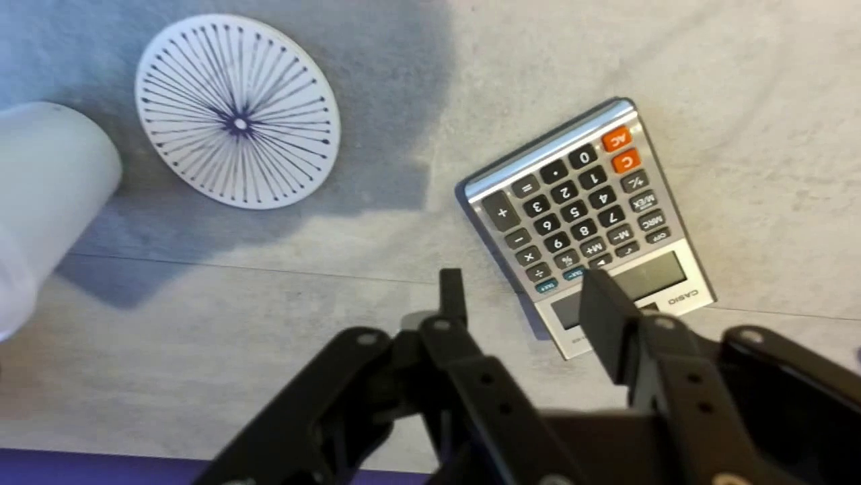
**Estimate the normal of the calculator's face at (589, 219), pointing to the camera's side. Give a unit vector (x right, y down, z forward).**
x=-0.03, y=0.51, z=-0.86

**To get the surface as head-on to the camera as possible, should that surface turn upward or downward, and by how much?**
Turn it 29° up

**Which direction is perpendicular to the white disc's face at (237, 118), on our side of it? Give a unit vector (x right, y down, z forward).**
x=0.00, y=0.55, z=-0.83

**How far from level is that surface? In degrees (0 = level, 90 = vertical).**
1°

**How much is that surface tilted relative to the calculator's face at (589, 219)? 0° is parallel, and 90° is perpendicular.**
3°

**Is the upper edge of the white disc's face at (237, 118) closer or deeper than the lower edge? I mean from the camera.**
Closer

